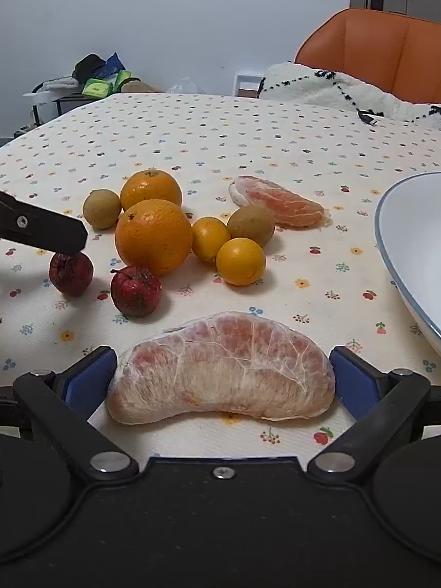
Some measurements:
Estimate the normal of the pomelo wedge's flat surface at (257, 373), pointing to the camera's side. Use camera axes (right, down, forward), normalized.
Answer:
x=-0.06, y=-0.35, z=-0.93
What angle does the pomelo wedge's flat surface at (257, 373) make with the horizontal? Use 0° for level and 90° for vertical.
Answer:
26°.
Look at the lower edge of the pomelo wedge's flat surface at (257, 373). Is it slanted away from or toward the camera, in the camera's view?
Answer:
Toward the camera.
